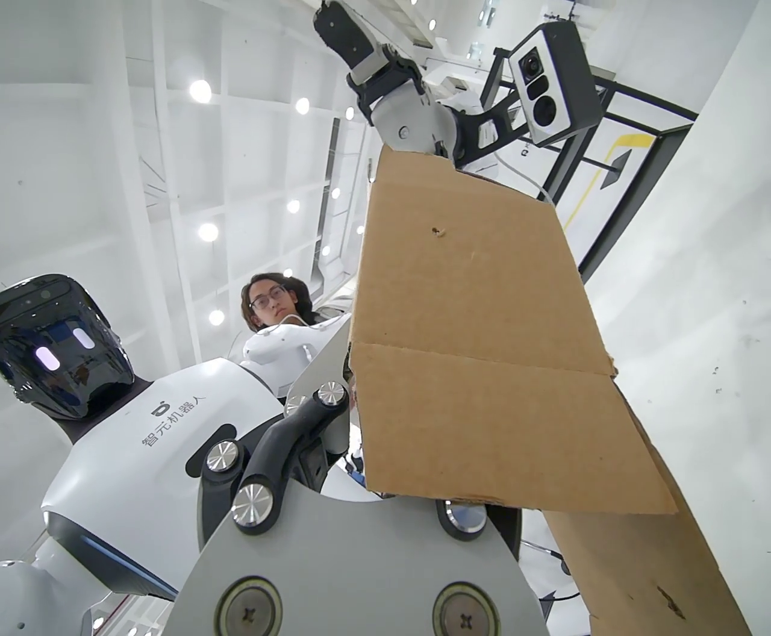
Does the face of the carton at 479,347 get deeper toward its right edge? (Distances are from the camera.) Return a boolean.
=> true
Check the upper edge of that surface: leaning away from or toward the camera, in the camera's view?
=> away
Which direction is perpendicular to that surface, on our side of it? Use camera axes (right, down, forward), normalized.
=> x=0.11, y=-0.60, z=-0.80
